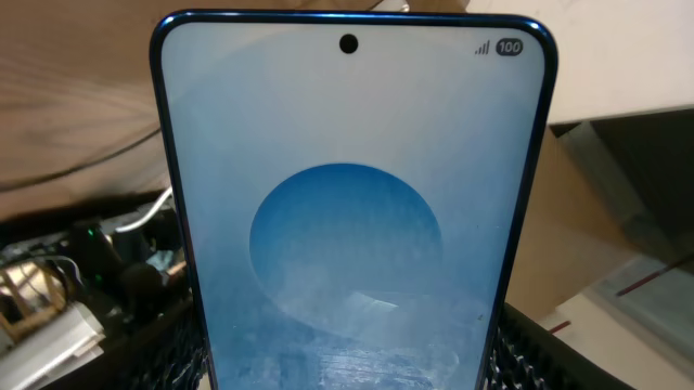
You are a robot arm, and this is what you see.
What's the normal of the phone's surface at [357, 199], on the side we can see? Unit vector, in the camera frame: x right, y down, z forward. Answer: (-0.04, 0.35, -0.94)
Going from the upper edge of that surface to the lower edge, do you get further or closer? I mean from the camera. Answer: Further
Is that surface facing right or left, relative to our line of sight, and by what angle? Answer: Left by 1 degree
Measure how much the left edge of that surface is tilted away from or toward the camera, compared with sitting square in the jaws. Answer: Away from the camera by 2 degrees
